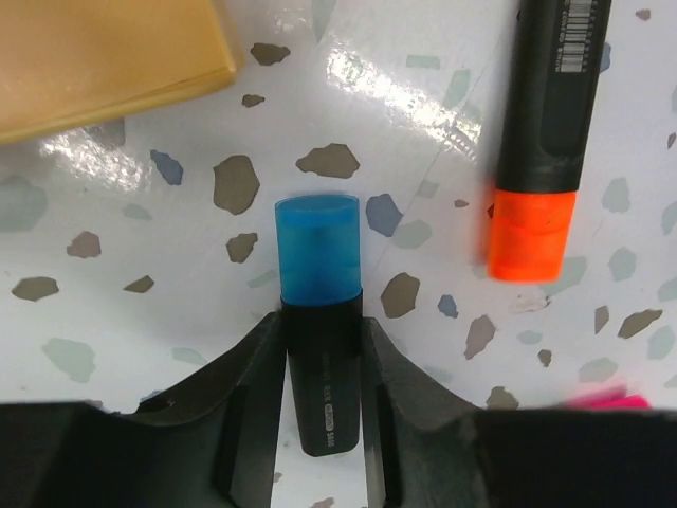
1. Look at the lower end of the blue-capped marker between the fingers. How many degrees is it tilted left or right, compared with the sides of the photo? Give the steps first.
Ends: lower (329, 455); upper (316, 195)
Result: Right by 3 degrees
